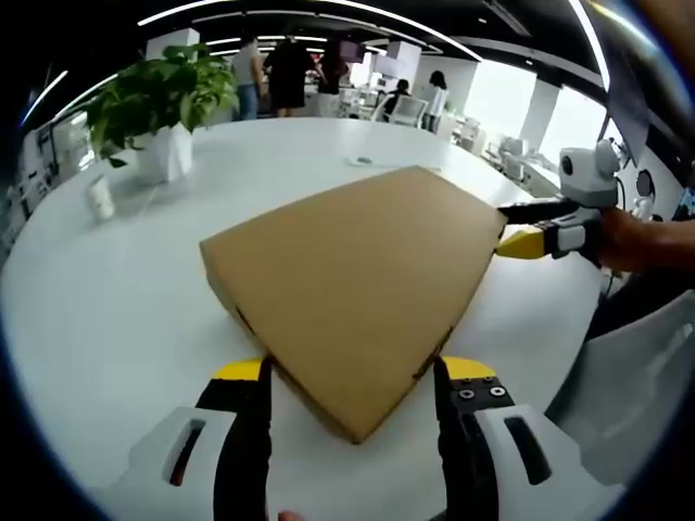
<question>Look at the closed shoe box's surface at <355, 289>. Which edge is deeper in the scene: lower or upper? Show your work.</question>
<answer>Normal (right, down, forward): x=0.14, y=-0.69, z=-0.71
Result: The upper edge</answer>
